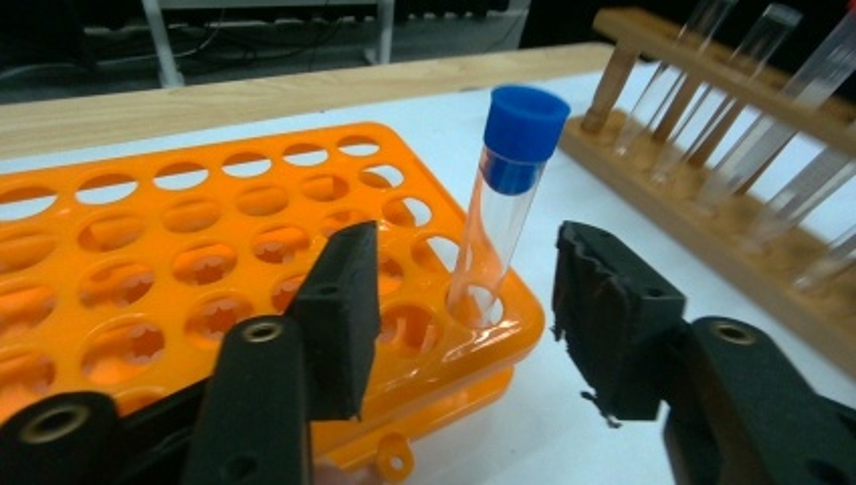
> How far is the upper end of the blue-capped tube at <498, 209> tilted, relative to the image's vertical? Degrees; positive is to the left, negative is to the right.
-16
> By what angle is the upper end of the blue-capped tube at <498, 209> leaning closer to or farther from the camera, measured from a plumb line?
1° farther from the camera
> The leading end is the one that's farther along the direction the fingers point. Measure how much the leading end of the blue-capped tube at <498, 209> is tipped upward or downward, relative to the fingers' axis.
64° downward
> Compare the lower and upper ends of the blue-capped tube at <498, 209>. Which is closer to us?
the upper end
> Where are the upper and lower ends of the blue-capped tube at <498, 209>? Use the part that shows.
<532, 88> and <465, 324>
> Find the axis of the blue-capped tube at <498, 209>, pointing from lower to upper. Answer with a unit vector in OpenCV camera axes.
x=0.11, y=-0.72, z=-0.69
